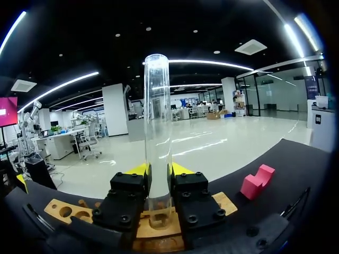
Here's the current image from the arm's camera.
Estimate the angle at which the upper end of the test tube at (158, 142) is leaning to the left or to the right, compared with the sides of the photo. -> 1 degree to the left
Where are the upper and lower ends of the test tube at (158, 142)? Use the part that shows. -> (157, 54) and (161, 228)
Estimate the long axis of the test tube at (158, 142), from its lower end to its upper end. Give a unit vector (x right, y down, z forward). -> (-0.02, -1.00, 0.04)
